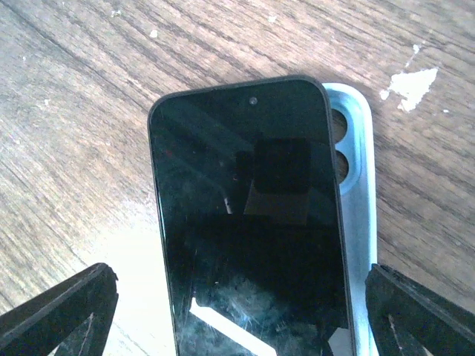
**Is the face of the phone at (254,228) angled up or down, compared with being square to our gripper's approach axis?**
up

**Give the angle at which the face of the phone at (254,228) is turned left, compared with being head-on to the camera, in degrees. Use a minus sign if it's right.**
5

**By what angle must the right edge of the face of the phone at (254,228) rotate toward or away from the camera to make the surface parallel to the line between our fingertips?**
turn it away from the camera by 7 degrees

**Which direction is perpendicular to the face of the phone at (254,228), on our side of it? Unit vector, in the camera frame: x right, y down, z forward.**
x=-0.14, y=0.03, z=-0.99

